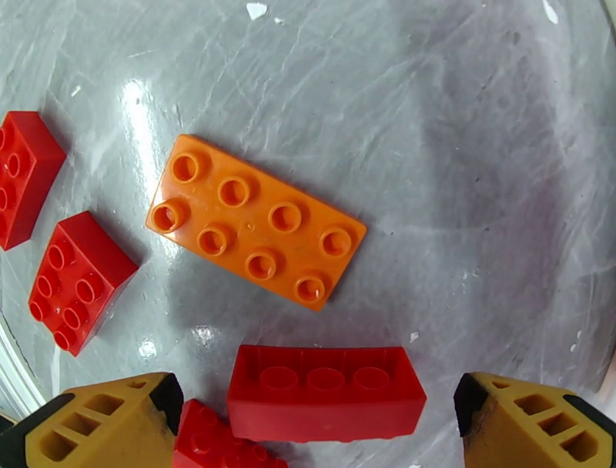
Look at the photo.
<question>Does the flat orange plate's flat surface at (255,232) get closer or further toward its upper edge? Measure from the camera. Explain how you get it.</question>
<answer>Normal (right, down, forward): x=0.04, y=0.22, z=-0.97
Result: Closer.</answer>
